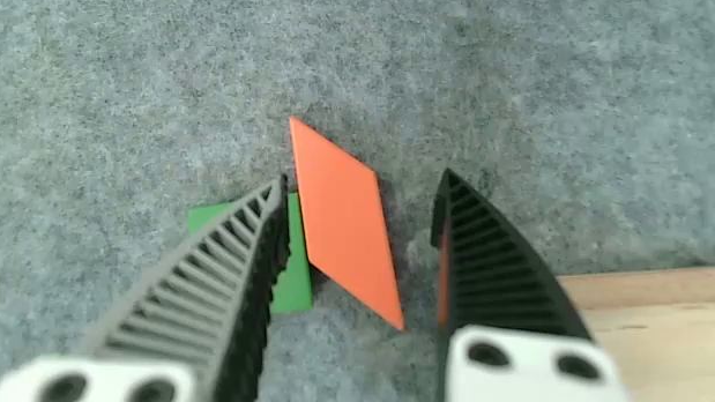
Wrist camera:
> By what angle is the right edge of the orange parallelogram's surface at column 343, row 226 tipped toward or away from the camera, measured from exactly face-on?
Toward by 4°.
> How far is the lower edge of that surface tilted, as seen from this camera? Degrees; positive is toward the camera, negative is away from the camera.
8
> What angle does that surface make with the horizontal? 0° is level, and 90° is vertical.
7°.
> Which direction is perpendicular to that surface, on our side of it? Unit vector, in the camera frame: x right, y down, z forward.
x=-0.05, y=-0.19, z=-0.98
